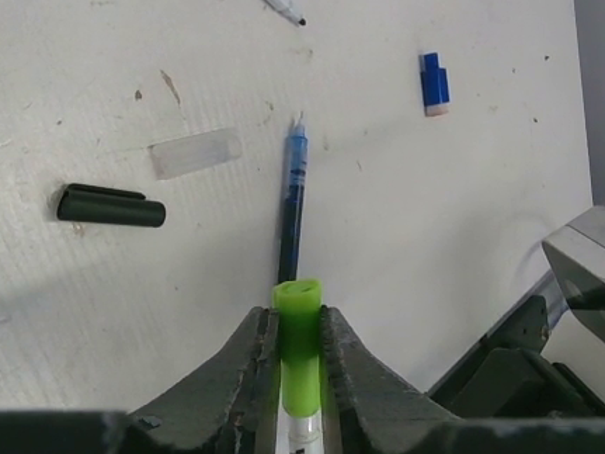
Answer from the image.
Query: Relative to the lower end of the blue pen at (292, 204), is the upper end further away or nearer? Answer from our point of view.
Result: further away
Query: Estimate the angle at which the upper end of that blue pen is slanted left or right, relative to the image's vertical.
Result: right by 4 degrees
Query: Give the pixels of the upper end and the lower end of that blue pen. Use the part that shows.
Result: (298, 122) and (286, 283)
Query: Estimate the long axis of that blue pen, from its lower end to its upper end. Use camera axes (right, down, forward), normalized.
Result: (0.07, -0.99, 0.11)
